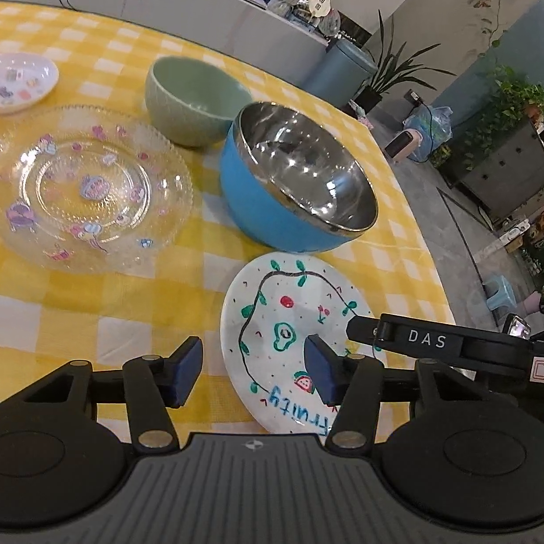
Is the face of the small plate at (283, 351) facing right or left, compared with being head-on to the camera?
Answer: Right
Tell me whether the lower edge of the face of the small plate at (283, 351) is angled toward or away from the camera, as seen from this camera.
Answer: Toward
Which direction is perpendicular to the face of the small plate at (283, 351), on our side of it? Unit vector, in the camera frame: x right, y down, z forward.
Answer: (0.55, -0.47, -0.69)
